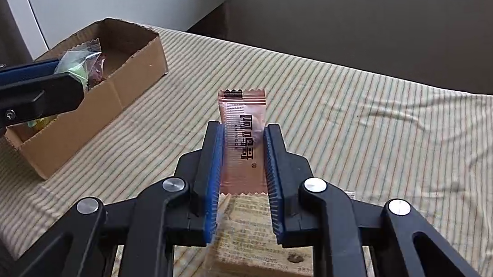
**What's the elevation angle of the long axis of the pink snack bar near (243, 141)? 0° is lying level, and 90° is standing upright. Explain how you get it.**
Ends: upper (242, 89); lower (243, 194)
Axis, lower to upper (right, down, forward): (-0.01, -1.00, 0.03)
Up: (-0.06, -0.62, -0.79)
Result: 36°

